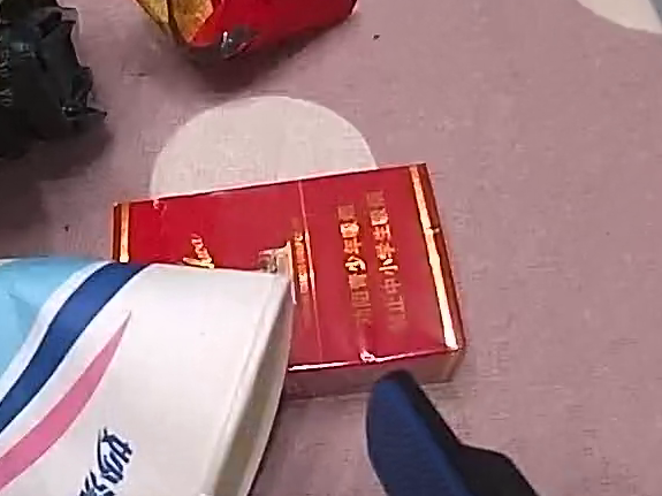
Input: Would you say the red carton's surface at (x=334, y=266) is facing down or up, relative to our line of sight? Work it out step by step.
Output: Normal (right, down, forward): (0.01, -0.50, -0.86)
Result: up
